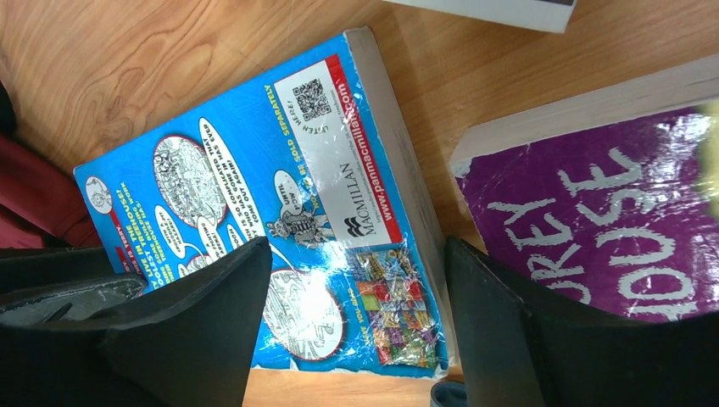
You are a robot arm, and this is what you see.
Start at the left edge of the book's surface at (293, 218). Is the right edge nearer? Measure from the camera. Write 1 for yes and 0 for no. 1
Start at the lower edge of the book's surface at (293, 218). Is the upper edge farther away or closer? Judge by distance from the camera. closer
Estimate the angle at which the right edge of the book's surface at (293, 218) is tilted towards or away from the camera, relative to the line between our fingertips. 25° towards the camera
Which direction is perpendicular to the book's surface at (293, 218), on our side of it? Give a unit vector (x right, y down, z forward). x=-0.42, y=0.35, z=-0.84
